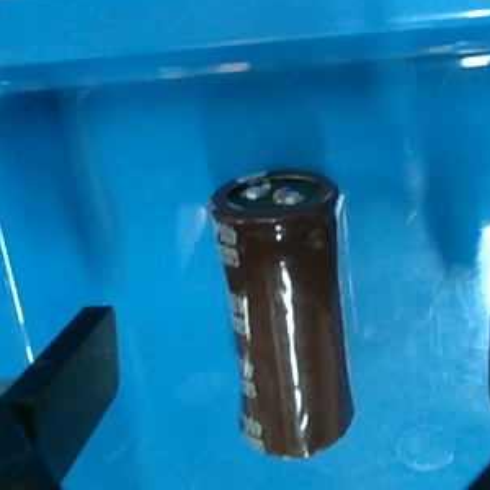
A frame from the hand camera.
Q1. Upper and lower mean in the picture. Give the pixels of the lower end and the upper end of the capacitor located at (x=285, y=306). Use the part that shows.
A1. (x=298, y=457) and (x=273, y=171)

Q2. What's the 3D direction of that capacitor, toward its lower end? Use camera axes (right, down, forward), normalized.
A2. (0.10, 0.90, 0.42)

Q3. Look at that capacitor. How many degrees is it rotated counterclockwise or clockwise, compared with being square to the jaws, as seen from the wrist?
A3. 2° counterclockwise

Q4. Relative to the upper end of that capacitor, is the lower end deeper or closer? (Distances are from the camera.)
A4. deeper

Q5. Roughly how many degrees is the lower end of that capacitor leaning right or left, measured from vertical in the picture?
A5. 5° right

